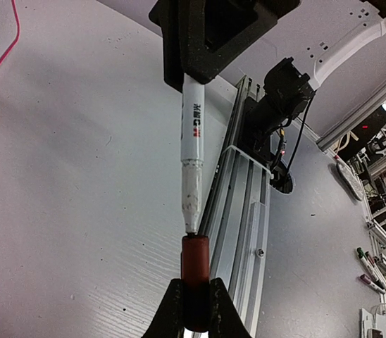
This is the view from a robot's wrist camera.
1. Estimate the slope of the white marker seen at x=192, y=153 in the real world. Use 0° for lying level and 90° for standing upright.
25°
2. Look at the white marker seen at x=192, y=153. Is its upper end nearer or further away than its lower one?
further away
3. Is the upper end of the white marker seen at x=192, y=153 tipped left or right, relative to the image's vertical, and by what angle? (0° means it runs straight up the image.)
right by 1°
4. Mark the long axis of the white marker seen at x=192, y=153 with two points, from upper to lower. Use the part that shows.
x=193, y=74 and x=191, y=233
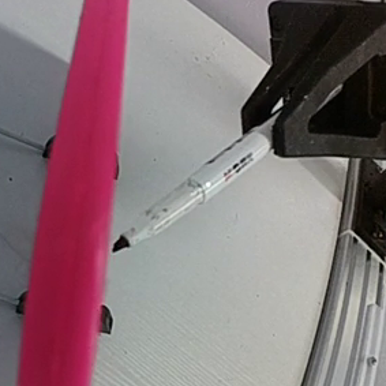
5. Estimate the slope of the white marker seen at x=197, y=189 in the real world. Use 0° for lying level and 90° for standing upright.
21°
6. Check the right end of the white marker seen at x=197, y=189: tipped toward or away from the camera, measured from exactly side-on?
away
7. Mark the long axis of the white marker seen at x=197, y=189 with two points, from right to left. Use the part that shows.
x=279, y=126 and x=113, y=251
